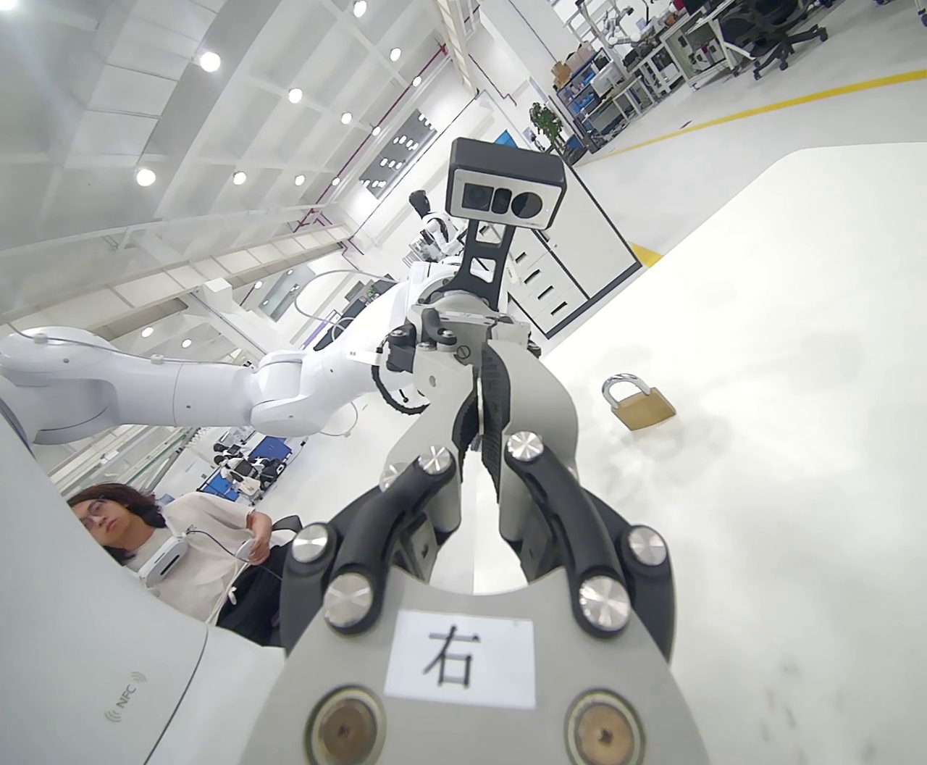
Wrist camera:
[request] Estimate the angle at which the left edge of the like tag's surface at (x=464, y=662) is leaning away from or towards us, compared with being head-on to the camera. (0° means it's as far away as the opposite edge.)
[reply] towards by 1 degree
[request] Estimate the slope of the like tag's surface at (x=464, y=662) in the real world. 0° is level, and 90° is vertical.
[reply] 49 degrees
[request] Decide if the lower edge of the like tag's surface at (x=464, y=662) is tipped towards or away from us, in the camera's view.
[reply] towards
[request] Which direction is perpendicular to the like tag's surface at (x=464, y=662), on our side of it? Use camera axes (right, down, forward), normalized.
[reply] x=0.02, y=-0.78, z=-0.63
